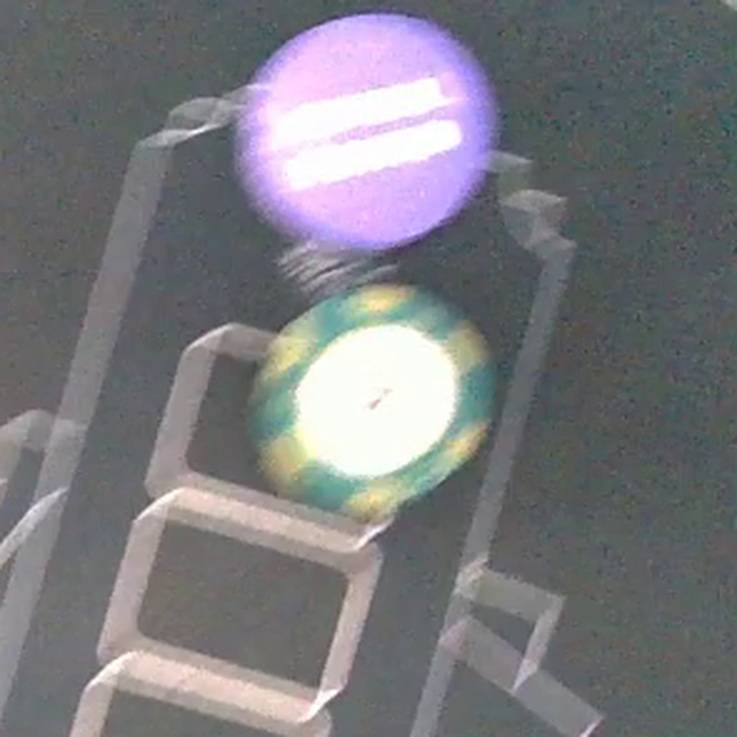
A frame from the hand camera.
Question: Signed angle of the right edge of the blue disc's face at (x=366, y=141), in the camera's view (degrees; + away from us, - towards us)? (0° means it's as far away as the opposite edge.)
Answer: 13

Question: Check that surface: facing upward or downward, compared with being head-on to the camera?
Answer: upward

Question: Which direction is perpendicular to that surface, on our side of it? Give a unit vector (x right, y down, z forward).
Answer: x=0.22, y=-0.21, z=-0.95

